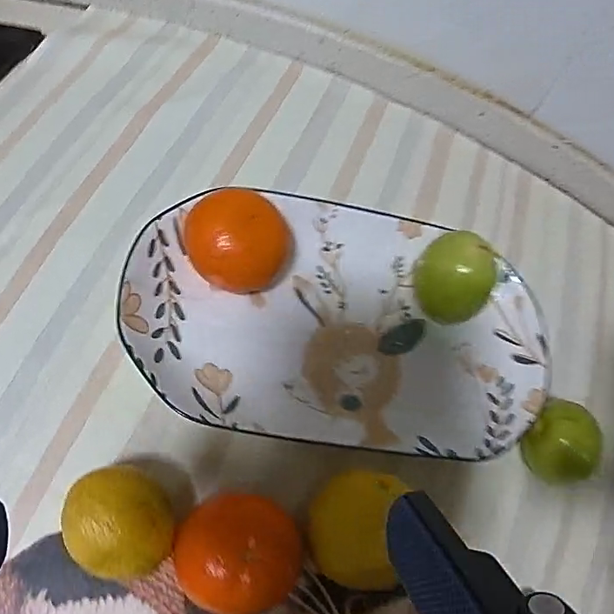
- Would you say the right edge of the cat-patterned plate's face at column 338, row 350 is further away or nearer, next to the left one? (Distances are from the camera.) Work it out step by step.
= Normal (right, down, forward): [0.22, -0.46, -0.86]
Result: Further away
